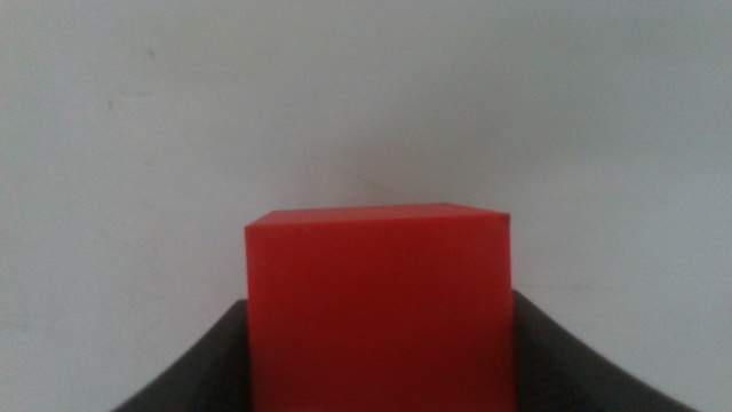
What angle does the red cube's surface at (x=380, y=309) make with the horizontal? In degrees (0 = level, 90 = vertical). 0 degrees
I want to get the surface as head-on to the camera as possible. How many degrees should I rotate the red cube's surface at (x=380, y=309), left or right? turn it left by 5 degrees
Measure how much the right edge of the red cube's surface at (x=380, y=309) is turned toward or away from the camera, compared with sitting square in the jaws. away from the camera by 4 degrees
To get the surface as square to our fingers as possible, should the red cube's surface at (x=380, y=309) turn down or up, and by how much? turn it down by 24 degrees
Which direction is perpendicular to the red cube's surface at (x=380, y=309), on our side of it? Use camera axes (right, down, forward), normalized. [0.06, -0.04, -1.00]
